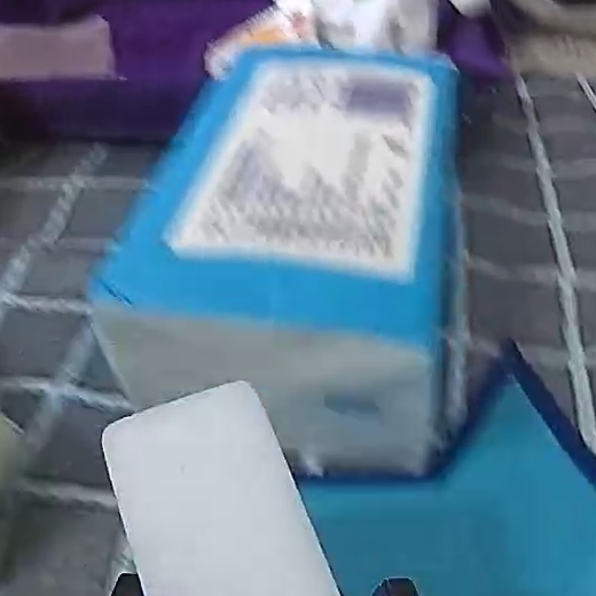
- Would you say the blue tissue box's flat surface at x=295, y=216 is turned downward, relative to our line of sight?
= no
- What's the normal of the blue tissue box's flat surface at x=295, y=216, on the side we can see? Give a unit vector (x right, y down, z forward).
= x=-0.04, y=-0.70, z=-0.71
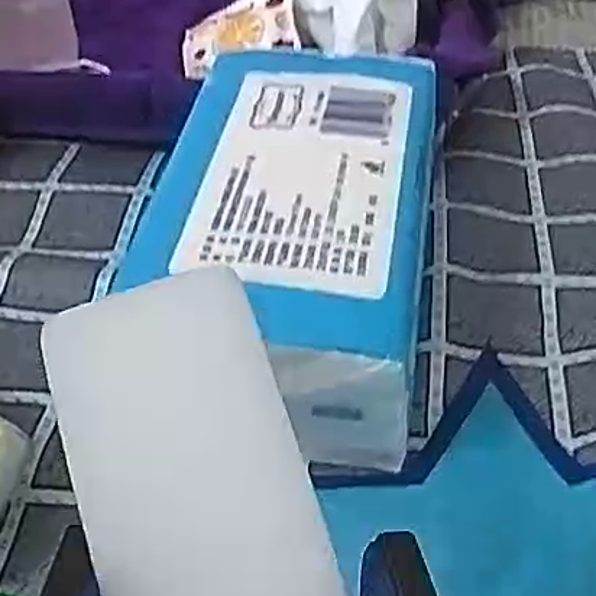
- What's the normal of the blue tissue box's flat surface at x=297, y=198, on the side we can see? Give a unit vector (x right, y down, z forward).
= x=-0.03, y=-0.69, z=-0.72
